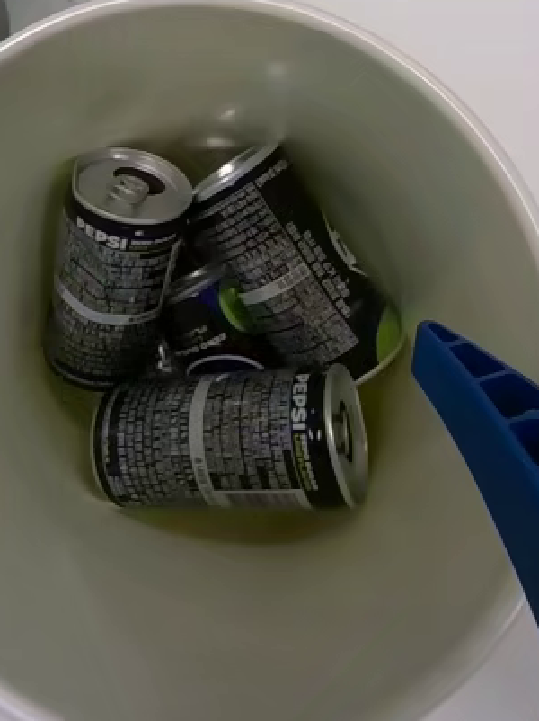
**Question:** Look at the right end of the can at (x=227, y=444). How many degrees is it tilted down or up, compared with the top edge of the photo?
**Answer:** 0°.

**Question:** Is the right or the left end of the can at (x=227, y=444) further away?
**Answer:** Left.

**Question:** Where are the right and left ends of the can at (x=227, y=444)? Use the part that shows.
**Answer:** (x=367, y=444) and (x=92, y=443)

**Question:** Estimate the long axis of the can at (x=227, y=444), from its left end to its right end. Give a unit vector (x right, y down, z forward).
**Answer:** (0.94, -0.07, -0.34)

